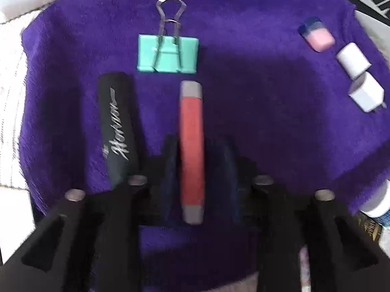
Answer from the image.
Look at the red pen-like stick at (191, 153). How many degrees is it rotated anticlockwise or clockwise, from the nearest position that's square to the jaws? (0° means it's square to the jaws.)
Anticlockwise by 2 degrees.

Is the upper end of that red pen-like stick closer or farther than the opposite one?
Farther.

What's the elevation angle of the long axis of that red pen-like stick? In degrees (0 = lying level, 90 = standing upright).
1 degree.

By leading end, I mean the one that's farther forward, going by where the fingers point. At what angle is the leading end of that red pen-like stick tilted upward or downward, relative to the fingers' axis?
Up by 48 degrees.

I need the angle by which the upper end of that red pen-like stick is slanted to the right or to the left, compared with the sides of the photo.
Left by 1 degree.

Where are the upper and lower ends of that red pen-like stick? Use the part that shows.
(190, 80) and (193, 225)

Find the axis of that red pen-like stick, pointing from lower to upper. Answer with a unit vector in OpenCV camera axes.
x=-0.02, y=-0.98, z=0.19

